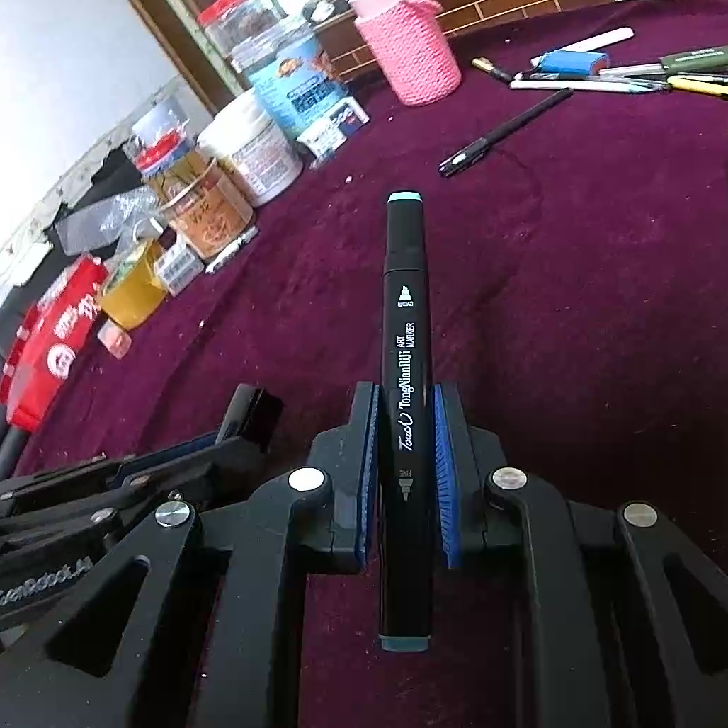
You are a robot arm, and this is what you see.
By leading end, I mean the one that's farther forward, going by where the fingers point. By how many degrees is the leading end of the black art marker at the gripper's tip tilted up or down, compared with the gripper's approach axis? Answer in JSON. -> {"direction": "up", "degrees": 42}
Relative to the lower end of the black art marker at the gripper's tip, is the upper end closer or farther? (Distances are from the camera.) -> farther
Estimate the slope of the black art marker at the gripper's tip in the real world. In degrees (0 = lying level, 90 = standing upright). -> 12°
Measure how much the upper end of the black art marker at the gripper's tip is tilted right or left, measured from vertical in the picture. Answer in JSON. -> {"direction": "left", "degrees": 1}
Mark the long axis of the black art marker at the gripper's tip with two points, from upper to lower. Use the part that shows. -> (402, 190) and (412, 651)
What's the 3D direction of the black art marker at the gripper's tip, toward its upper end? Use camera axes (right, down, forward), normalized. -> (0.02, -0.92, 0.39)
